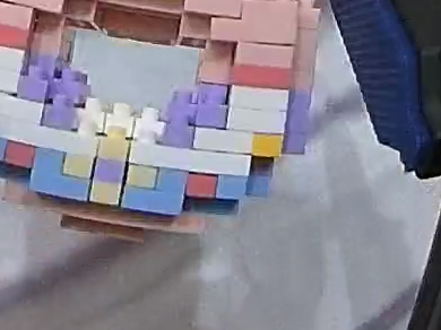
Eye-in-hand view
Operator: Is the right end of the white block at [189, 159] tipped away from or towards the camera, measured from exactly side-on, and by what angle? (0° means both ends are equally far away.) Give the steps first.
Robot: Ends: right [250, 166]; left [129, 151]
Axis, left to right (right, down, forward): (0.99, 0.13, 0.07)
Result: Away from the camera by 1 degree.
